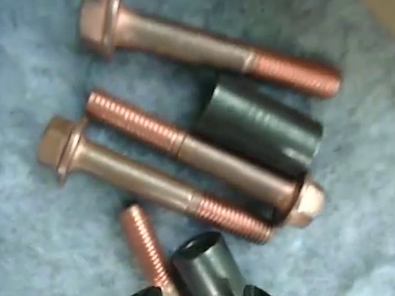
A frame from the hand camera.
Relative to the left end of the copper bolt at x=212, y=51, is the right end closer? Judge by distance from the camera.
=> No.
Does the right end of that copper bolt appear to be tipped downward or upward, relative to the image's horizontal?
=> Down.
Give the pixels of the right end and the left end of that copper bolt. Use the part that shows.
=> x=340, y=83 and x=80, y=17
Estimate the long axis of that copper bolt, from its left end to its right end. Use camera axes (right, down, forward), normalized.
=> (0.96, 0.19, 0.20)
